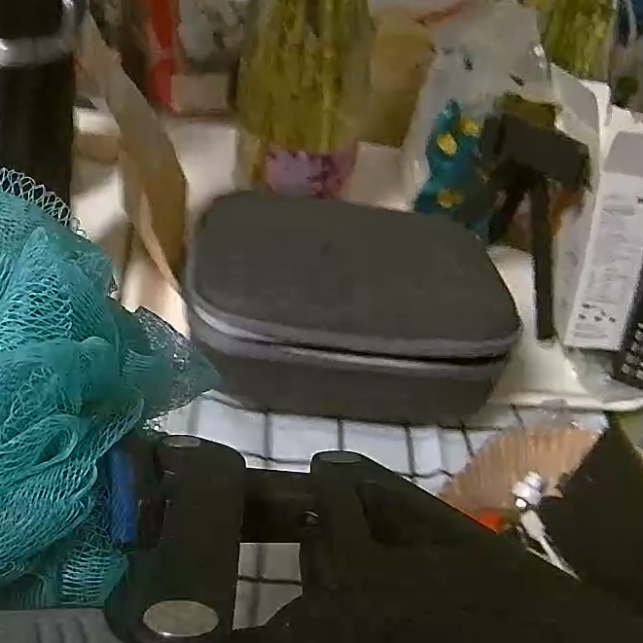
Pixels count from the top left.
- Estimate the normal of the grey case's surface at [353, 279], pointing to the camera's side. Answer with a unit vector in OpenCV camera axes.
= x=0.16, y=-0.77, z=-0.62
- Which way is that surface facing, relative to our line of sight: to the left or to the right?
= right
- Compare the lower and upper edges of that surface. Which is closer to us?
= lower
